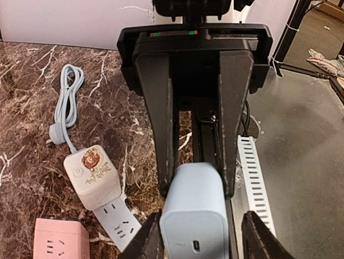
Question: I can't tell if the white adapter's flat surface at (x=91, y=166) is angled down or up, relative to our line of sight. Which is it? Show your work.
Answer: Normal (right, down, forward): [0.12, -0.65, -0.75]
Result: up

